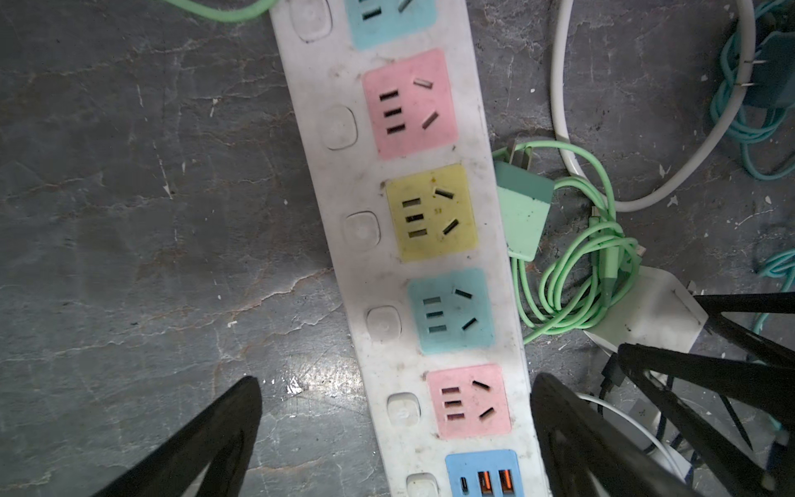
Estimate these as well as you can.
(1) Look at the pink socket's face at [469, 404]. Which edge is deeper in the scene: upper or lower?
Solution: The lower edge
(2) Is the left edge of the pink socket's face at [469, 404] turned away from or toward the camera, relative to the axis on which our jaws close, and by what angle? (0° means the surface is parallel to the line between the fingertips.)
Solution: Away from the camera by 7°
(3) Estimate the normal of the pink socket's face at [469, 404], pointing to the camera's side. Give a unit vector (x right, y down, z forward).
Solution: [-0.12, 0.19, -0.97]
